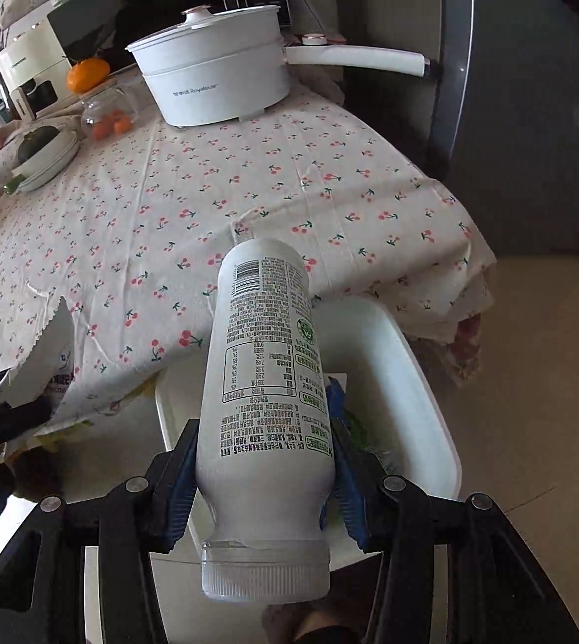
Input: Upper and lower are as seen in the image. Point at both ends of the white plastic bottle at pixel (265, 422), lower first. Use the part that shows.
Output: (267, 603) and (263, 239)
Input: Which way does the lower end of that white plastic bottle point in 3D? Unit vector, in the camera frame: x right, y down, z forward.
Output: [0.06, 0.73, -0.68]
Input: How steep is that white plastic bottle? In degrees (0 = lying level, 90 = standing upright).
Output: 15 degrees.
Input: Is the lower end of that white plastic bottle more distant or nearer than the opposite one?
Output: Nearer.
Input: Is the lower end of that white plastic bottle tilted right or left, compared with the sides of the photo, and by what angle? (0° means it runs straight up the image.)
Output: Right by 1 degree.
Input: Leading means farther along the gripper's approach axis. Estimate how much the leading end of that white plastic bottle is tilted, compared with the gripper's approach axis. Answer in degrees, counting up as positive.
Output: 37
